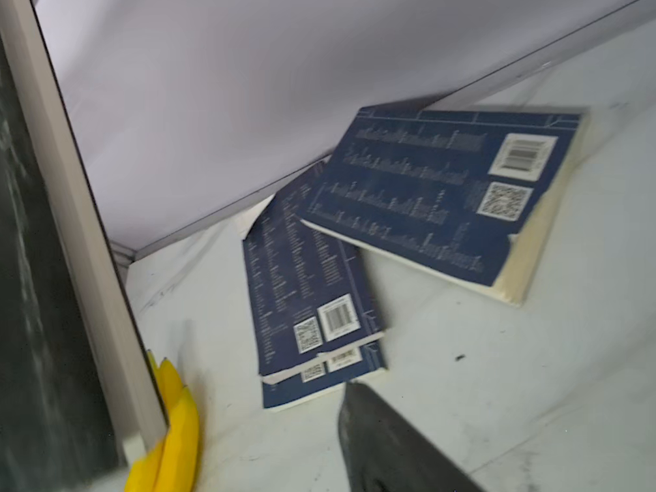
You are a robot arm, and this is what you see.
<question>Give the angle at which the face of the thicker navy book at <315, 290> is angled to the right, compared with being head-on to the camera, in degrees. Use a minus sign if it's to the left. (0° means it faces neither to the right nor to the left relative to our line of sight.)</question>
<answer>-38</answer>
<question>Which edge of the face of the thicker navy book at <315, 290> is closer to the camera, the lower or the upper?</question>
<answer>The lower edge.</answer>
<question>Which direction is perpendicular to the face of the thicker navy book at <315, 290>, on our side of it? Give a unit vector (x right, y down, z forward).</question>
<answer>(-0.57, -0.34, -0.75)</answer>
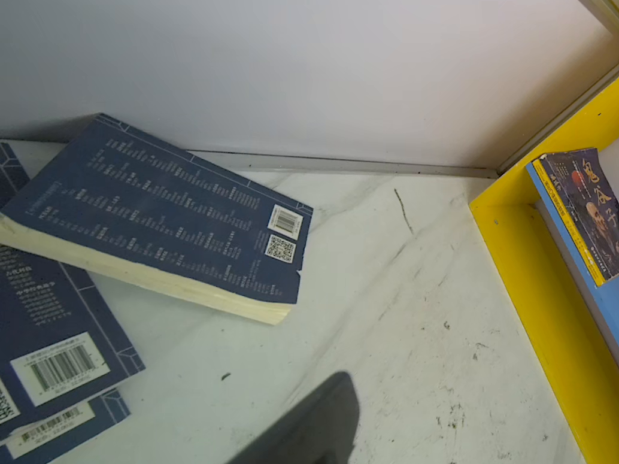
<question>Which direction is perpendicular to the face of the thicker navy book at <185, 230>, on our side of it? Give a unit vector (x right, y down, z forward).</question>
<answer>(0.51, -0.59, -0.62)</answer>
